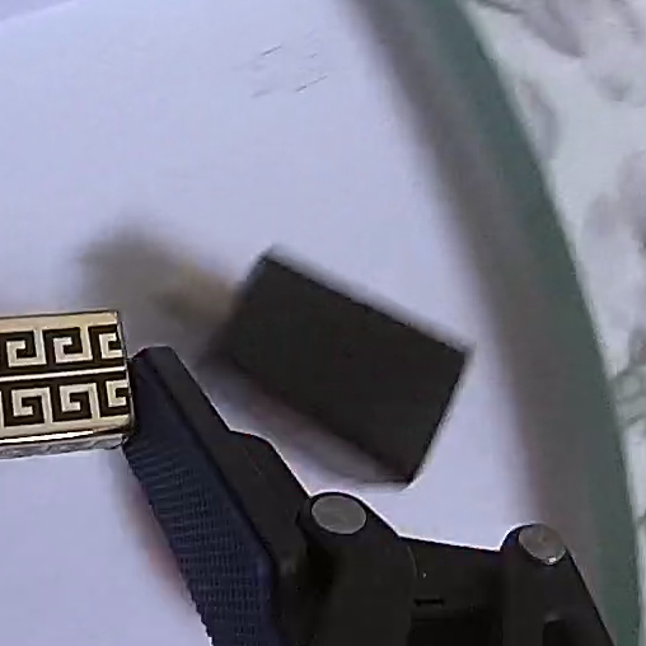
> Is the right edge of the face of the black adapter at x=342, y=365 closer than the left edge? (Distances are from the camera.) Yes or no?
no
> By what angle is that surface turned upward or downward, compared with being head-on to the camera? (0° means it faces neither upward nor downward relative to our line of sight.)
7° upward
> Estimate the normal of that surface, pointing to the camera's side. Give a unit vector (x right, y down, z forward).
x=0.23, y=-0.17, z=-0.96
